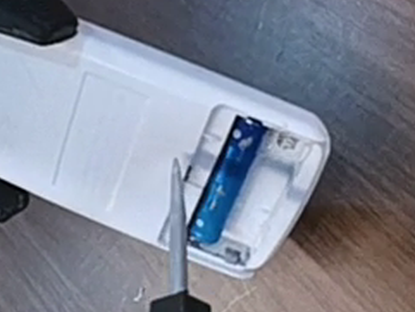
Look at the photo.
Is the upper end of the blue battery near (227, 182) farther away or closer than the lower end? Closer.
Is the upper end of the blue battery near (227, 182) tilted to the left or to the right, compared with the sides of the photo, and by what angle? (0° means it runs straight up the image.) To the right by 23°.
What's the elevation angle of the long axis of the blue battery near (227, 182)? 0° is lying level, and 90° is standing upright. 24°.
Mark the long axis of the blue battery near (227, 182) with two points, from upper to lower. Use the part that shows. (253, 118) and (200, 244)
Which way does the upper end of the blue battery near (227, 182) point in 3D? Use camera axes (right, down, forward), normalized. [0.32, -0.82, -0.47]
